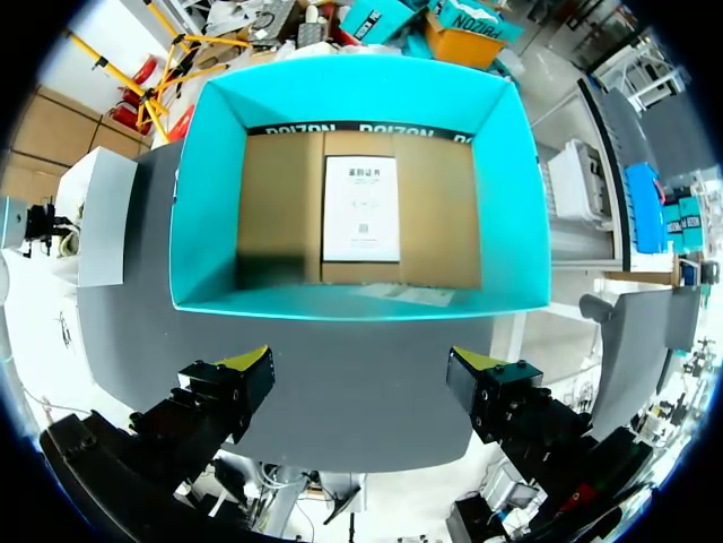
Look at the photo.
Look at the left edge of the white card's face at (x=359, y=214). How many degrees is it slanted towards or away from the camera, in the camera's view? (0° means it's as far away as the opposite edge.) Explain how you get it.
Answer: Normal (right, down, forward): x=0.01, y=0.02, z=-1.00
Result: 0°
